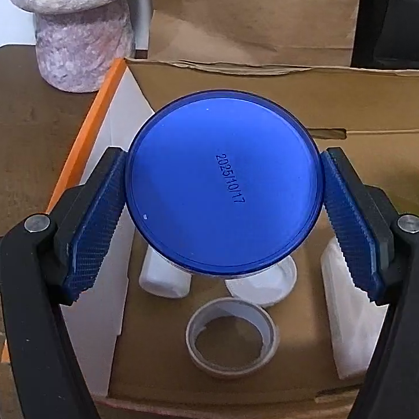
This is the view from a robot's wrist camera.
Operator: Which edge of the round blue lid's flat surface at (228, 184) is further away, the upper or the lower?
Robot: upper
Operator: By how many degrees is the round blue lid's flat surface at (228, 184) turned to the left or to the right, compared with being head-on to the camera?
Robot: right by 3 deg
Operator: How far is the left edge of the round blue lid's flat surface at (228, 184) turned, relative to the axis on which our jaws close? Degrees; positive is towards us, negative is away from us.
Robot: 1
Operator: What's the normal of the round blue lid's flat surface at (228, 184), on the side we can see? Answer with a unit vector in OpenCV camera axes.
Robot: (0.00, -0.18, -0.98)
